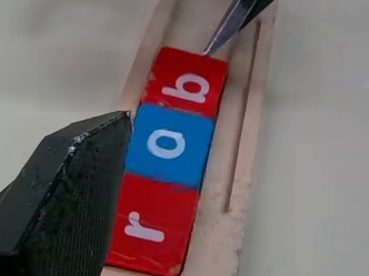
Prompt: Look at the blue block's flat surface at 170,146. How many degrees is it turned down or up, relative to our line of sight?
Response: 28° up.

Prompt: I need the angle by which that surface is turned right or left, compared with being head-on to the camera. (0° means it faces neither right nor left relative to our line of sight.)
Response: 1° right.

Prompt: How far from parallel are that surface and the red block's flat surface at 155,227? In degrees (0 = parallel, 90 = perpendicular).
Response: 4°.

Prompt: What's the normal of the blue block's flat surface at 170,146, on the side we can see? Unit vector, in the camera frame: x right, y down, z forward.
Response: [0.04, -0.49, -0.87]

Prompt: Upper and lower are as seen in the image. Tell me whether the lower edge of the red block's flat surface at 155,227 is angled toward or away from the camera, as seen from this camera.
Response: Toward the camera.

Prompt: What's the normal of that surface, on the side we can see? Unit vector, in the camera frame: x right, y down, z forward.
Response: [0.03, -0.43, -0.90]

